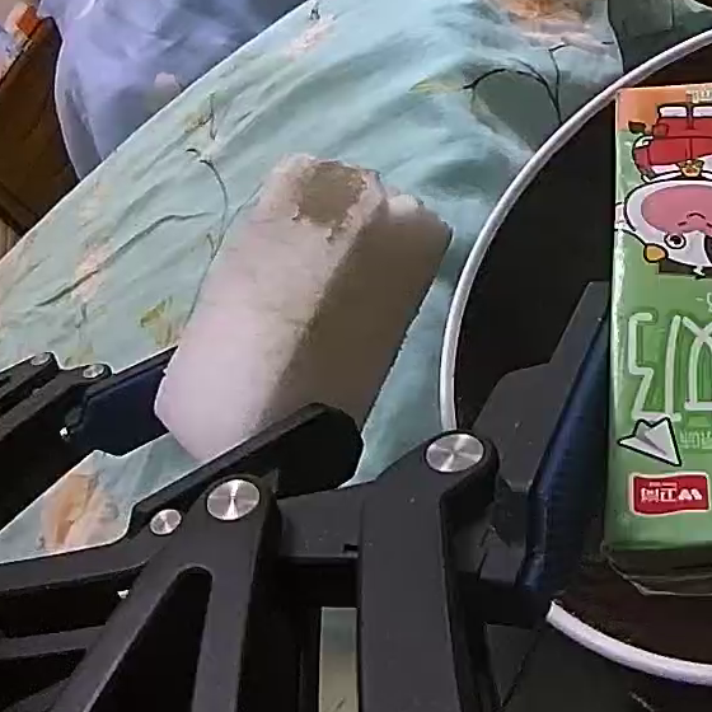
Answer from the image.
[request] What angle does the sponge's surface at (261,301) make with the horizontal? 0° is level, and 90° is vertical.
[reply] 5°
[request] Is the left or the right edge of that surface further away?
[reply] left
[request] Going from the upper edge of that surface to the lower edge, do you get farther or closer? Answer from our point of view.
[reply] closer
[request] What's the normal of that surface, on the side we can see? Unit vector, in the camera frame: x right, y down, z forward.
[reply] x=-0.66, y=-0.38, z=-0.65
